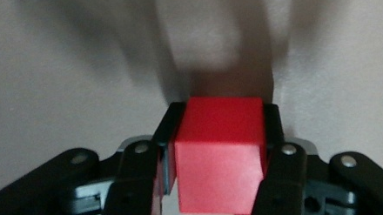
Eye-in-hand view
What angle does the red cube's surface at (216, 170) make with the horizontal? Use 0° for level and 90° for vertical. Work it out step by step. Normal (right, down, forward): (-0.17, 0.45, -0.88)
Up: (-0.12, 0.61, -0.78)
Result: 11°.
